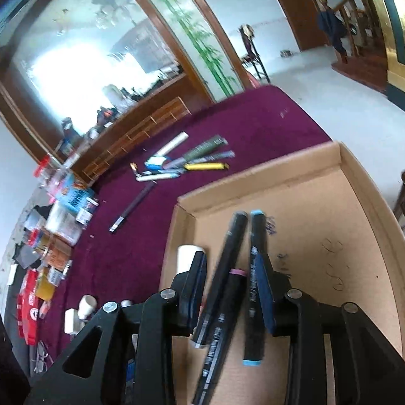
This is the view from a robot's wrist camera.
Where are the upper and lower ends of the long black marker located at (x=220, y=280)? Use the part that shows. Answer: (x=243, y=211) and (x=196, y=347)
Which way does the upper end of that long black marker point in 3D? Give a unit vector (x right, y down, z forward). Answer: (0.37, -0.80, 0.47)
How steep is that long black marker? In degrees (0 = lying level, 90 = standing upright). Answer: 0°.
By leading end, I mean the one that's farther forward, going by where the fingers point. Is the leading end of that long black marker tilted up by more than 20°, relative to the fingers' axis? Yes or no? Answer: Yes.
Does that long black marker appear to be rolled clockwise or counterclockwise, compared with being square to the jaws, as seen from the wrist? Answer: Clockwise.
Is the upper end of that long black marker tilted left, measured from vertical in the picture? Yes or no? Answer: No.
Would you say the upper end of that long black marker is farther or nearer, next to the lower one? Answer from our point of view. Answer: Farther.
